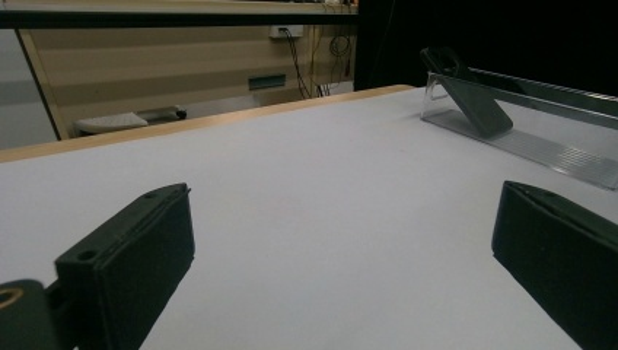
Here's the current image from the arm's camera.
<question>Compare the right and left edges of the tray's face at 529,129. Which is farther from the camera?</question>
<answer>left</answer>
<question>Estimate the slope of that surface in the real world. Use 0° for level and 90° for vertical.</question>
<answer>88 deg</answer>
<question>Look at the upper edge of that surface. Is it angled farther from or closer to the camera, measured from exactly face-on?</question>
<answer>closer</answer>
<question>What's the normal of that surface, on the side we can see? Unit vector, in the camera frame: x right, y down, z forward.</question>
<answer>(-0.81, 0.28, -0.51)</answer>
